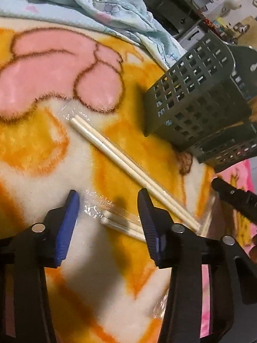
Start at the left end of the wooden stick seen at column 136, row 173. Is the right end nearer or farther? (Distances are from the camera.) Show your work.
Ends: right column 199, row 228; left column 71, row 117
Axis, left to right (right, down, forward): (0.71, 0.61, 0.35)
Result: farther

